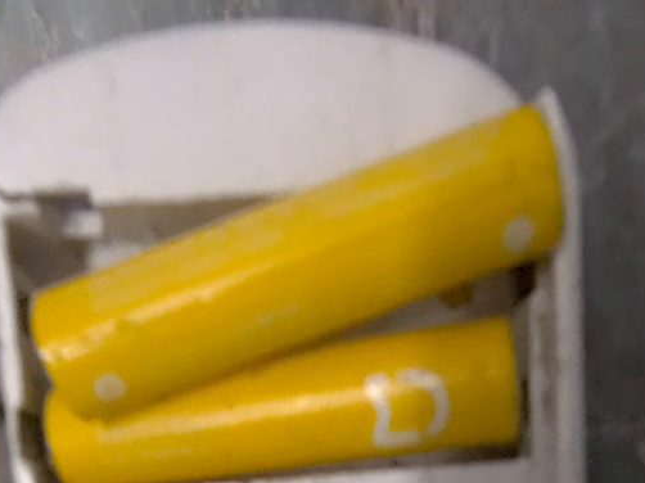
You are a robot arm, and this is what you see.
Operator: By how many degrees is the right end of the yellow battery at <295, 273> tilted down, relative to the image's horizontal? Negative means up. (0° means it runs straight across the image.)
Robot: -22
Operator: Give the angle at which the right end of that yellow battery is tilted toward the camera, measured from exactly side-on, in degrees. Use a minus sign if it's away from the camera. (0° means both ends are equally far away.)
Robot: 3
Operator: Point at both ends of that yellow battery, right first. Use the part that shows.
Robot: <560, 169> and <46, 372>
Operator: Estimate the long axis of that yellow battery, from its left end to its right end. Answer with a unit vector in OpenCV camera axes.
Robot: [0.95, -0.32, -0.01]
